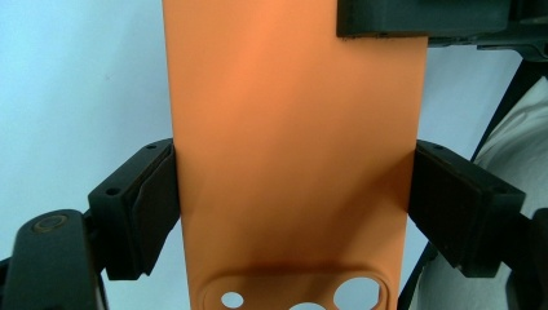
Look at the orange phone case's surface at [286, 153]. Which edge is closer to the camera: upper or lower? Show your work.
Normal (right, down, forward): x=0.01, y=0.24, z=-0.97
Result: upper
